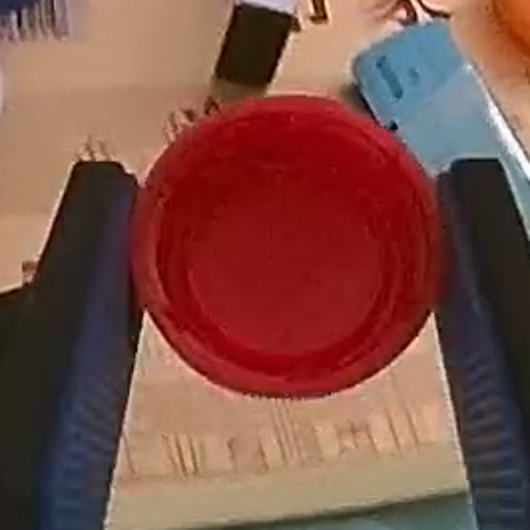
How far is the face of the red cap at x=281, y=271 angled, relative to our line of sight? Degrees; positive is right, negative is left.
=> 1
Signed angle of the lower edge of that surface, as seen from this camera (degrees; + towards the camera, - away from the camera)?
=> 2
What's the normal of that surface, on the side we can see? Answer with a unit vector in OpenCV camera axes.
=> x=0.01, y=-0.04, z=-1.00
